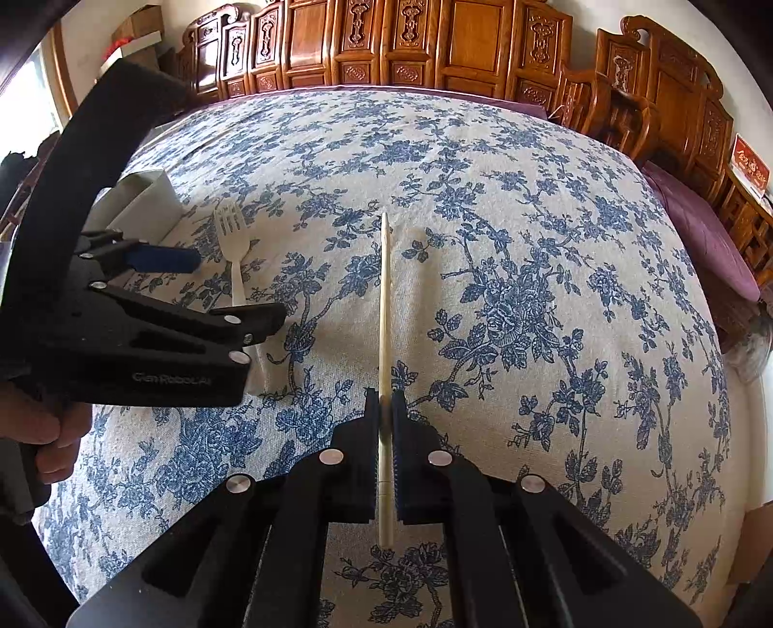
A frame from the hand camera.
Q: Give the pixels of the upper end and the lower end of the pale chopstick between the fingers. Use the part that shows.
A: (385, 212) and (385, 548)
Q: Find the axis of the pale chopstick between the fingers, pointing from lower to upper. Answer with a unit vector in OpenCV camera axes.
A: x=0.00, y=-0.81, z=0.58
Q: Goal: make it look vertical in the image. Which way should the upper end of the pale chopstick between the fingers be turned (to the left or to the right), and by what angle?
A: 0°
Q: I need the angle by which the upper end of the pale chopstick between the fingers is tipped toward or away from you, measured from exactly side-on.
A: 32° away
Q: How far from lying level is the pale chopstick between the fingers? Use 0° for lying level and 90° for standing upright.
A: 1°
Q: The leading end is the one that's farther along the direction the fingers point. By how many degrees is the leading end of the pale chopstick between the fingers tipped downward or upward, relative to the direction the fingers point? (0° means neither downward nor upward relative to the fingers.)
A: 42° up
